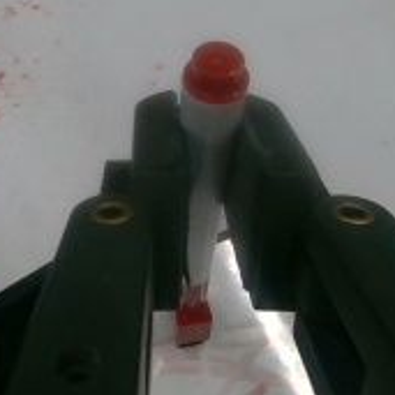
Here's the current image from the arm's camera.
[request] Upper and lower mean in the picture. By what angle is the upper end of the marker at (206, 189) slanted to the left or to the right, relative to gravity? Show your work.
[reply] Ends: upper (217, 42); lower (194, 347)
Axis, lower to upper (right, down, forward): (0.04, -0.67, -0.74)
Up: (0.13, -0.53, -0.84)
Result: 7° to the left
